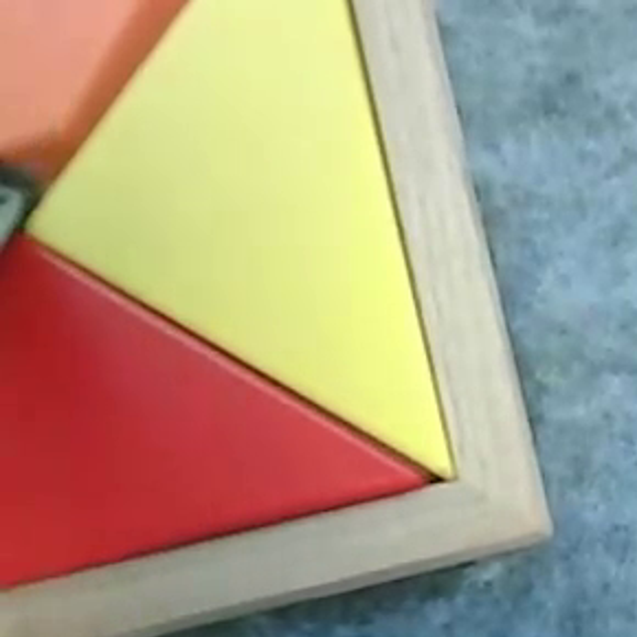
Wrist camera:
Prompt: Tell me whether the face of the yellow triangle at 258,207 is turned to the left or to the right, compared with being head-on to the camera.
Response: to the left

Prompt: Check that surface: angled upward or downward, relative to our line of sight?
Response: upward

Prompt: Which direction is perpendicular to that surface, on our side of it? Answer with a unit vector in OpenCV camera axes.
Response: x=-0.34, y=-0.35, z=-0.87

